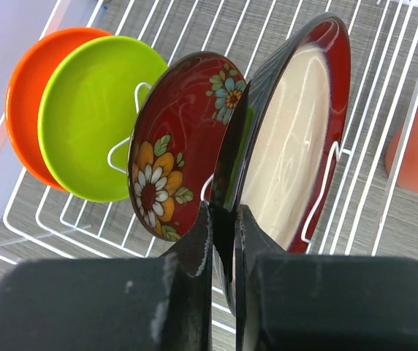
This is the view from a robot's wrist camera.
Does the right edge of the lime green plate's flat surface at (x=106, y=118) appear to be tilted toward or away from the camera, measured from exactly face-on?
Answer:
Away
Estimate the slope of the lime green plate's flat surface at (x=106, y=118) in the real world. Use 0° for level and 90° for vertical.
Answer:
67 degrees
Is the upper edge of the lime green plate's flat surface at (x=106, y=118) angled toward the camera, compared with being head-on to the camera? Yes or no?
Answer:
Yes
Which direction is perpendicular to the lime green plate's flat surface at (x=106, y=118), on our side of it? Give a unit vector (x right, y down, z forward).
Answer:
(0.74, 0.27, -0.62)
